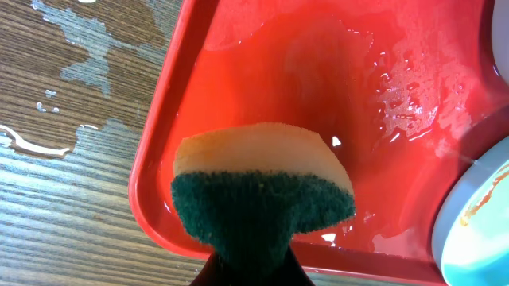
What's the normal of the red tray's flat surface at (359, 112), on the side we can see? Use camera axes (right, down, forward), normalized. (0.23, 0.39, -0.89)
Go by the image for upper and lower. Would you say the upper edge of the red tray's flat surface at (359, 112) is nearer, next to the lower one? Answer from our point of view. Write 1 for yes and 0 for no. 1
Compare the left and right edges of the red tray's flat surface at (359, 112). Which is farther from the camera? Right
